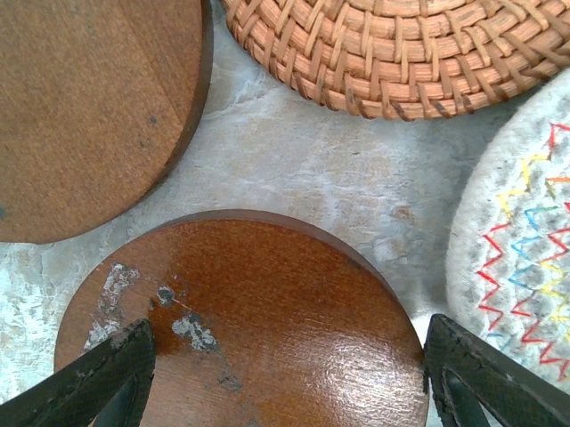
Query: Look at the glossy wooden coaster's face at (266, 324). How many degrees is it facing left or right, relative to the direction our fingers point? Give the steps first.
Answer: Normal (right, down, forward): [-0.07, 0.19, -0.98]
Fingers: [0.00, -0.46, 0.89]
Result: Left by 4 deg.
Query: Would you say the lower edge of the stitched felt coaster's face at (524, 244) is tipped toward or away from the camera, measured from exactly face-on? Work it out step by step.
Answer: Normal (right, down, forward): [0.00, 0.21, -0.98]
Result: Away.
